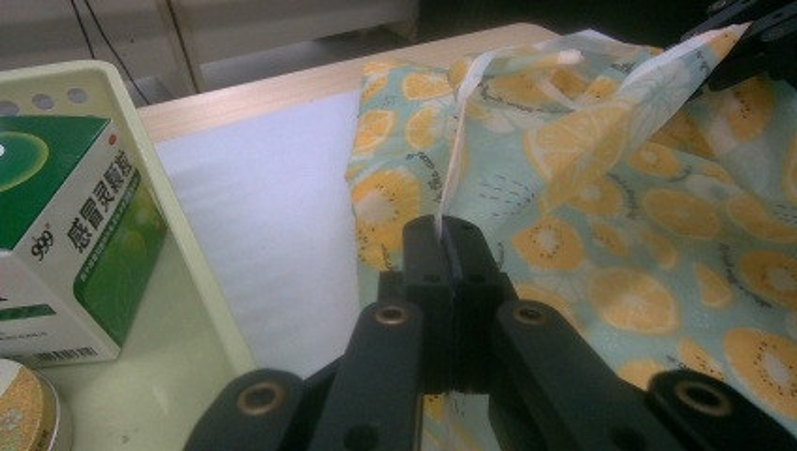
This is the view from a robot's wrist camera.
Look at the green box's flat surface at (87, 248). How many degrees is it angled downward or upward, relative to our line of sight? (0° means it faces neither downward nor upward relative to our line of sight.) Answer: upward by 6°
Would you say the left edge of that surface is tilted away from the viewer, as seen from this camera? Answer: no
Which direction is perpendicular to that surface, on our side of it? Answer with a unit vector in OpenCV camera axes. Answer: x=0.99, y=-0.06, z=0.10
